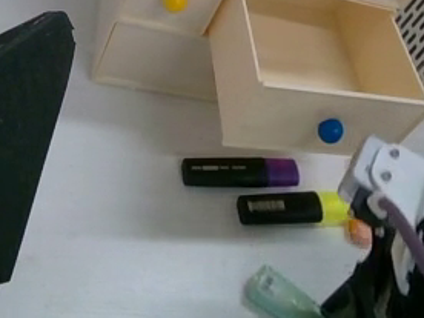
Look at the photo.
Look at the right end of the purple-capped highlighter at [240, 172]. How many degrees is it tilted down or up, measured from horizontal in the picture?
1° down
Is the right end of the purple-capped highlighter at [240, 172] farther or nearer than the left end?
farther
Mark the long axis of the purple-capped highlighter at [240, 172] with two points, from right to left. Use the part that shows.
[298, 173] and [181, 172]
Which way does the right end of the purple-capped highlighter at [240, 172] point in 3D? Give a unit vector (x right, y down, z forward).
x=0.94, y=0.03, z=0.33
